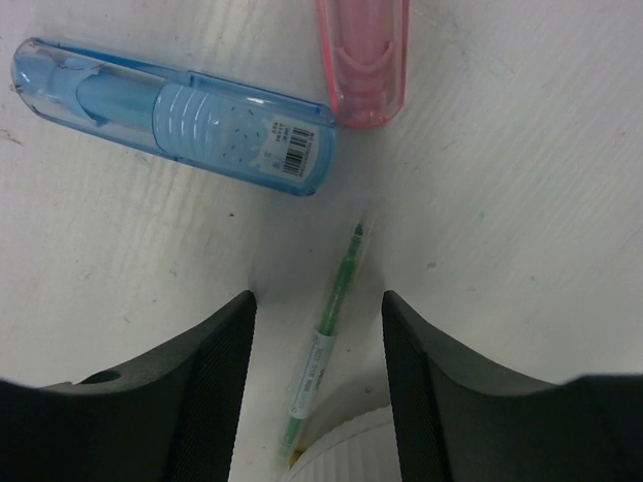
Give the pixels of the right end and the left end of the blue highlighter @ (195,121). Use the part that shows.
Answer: (333,159) and (12,72)
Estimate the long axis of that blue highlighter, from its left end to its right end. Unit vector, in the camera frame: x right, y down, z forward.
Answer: [0.97, 0.23, 0.10]
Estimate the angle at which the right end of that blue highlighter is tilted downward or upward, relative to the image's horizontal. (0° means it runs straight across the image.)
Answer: 15° downward.
